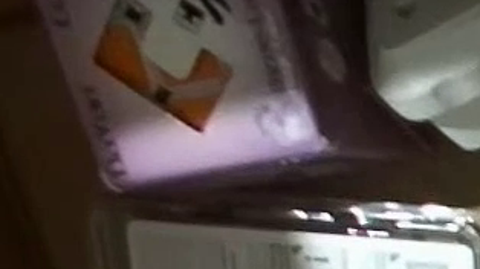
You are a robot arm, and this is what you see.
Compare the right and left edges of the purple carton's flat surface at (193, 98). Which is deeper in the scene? the left edge
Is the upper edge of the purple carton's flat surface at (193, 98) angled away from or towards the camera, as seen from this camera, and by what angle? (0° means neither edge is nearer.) 0 deg
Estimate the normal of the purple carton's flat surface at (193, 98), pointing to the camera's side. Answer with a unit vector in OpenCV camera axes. (-0.53, 0.01, -0.85)
